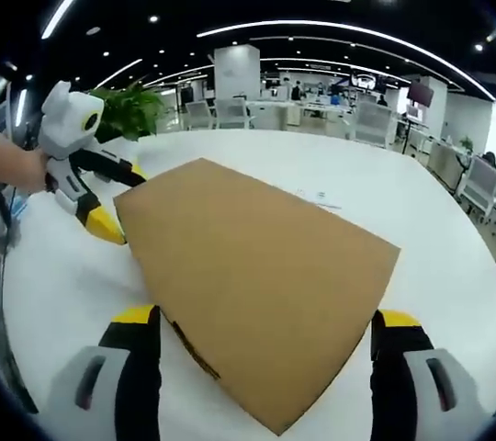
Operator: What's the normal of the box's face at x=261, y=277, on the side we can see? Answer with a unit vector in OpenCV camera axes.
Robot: (-0.08, -0.77, -0.63)
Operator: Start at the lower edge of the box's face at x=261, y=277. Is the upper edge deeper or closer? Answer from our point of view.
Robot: Deeper.
